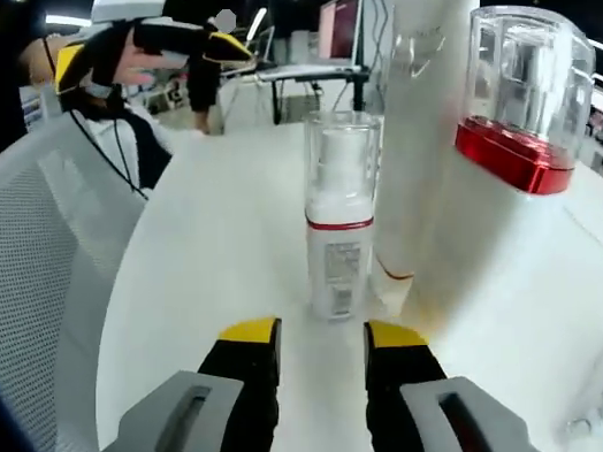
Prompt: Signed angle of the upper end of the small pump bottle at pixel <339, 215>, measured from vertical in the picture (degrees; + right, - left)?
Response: 3

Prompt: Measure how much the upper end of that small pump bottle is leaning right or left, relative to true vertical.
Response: 1 degree right

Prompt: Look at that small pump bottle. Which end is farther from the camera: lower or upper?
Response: The lower end

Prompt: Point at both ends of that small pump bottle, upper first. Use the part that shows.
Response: <344, 111> and <332, 319>

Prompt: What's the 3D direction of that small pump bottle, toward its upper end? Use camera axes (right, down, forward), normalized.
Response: [-0.03, -0.85, -0.53]

